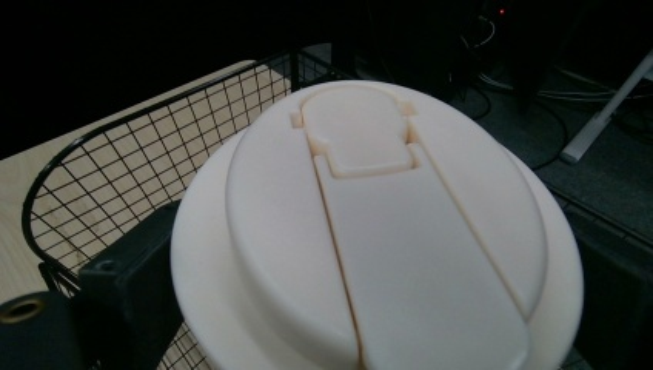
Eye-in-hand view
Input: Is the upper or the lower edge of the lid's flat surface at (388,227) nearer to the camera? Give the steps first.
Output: Normal (right, down, forward): [0.05, -0.63, -0.77]
Result: Lower
